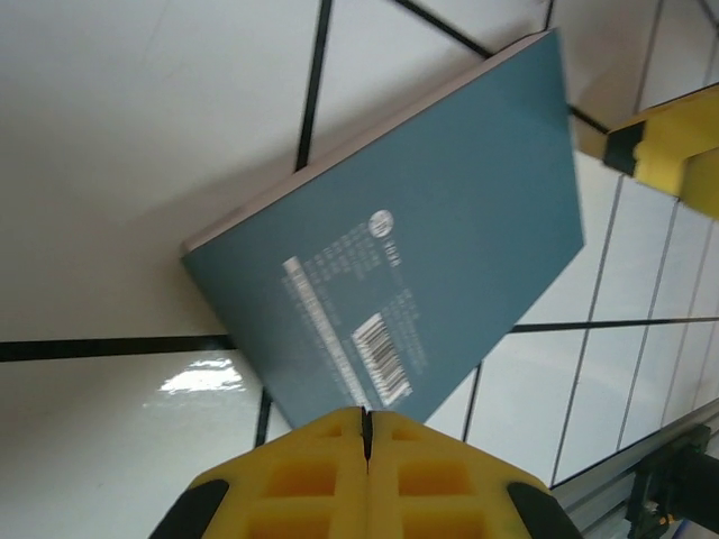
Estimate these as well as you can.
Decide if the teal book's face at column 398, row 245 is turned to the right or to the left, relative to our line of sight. Right
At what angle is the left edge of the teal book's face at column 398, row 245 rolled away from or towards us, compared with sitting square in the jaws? 38 degrees towards
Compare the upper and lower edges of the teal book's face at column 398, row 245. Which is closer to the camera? Upper
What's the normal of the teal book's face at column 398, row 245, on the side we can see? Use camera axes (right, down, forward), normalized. (0.61, 0.18, -0.77)
